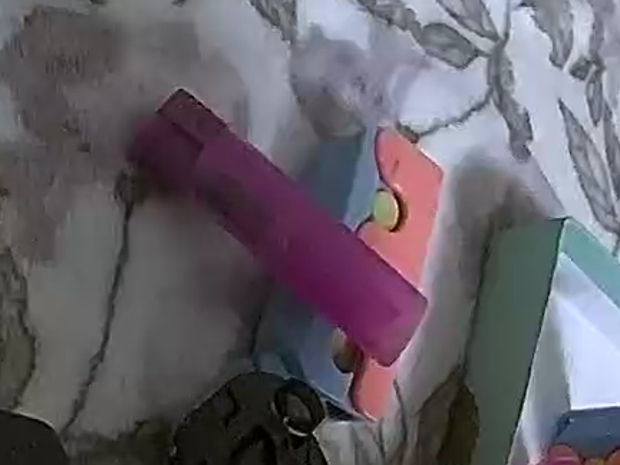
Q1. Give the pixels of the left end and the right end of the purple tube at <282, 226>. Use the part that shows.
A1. <149, 111> and <409, 345>

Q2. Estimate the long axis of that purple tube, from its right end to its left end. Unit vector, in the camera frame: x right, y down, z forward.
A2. x=-0.76, y=-0.64, z=-0.14

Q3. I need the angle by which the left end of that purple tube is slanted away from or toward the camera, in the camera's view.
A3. 7° toward

